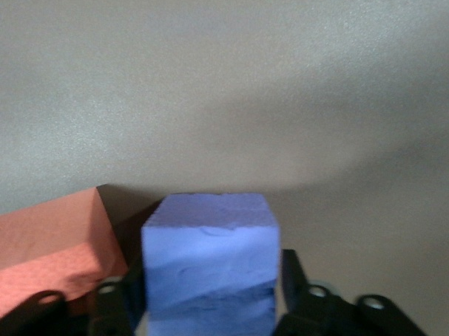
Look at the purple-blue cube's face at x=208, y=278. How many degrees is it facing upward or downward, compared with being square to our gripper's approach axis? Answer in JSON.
{"direction": "down", "degrees": 4}
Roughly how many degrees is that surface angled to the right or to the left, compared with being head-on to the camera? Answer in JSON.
{"direction": "left", "degrees": 4}
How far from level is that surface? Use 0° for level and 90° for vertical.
1 degree
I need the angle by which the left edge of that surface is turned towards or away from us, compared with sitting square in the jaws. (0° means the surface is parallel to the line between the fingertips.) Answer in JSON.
{"direction": "towards", "degrees": 2}
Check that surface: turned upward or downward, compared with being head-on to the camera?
down
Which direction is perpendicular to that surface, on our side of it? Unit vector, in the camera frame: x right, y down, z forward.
(-0.01, 0.18, -0.98)
